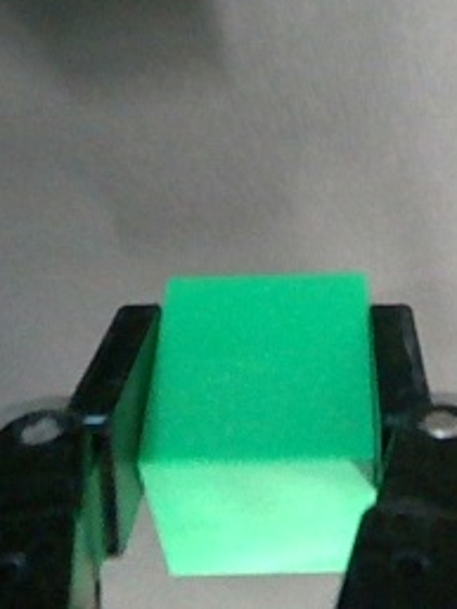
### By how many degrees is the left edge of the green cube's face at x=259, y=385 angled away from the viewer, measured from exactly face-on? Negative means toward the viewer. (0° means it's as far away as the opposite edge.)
8

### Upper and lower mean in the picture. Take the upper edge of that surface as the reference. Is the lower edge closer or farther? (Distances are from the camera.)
Closer.

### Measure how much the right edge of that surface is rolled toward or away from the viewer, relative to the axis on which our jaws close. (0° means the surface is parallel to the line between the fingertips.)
2° toward the viewer.

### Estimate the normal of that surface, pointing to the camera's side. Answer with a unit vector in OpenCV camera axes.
x=-0.13, y=-0.61, z=-0.78

